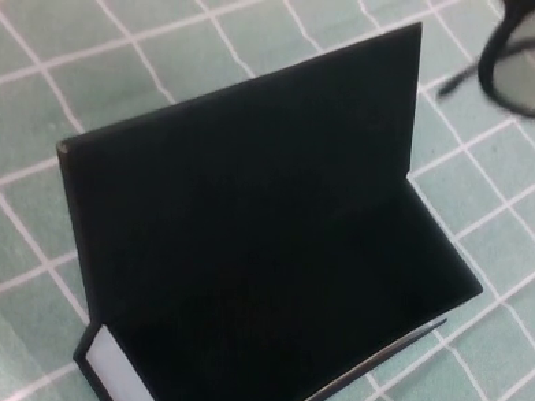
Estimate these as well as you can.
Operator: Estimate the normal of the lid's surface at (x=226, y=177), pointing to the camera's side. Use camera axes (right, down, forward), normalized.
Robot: (0.64, 0.45, -0.62)
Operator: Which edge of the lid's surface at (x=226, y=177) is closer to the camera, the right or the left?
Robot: The left edge.
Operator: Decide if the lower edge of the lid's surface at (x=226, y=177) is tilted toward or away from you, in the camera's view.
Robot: Away from me.
